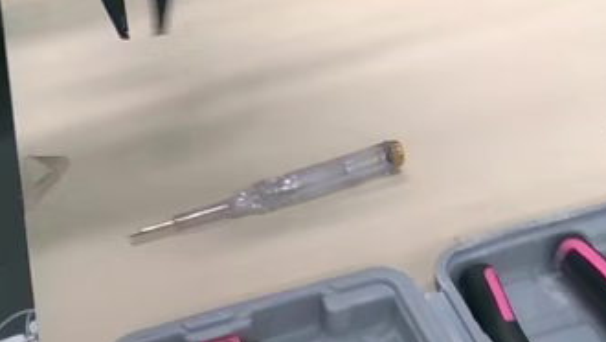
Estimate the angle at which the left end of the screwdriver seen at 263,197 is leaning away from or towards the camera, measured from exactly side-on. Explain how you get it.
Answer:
Ends: left 130,239; right 404,153
Axis, right to left (right, down, forward): [-0.94, 0.27, -0.22]
Result: towards by 10°
